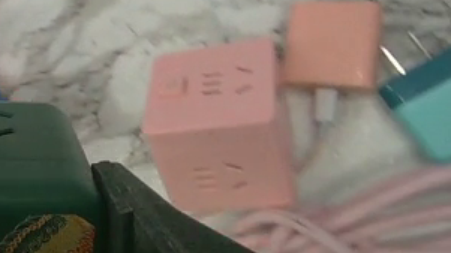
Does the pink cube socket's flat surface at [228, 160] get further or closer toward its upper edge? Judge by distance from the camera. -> closer
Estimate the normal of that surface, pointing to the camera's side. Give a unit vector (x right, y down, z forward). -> [-0.04, 0.70, -0.71]
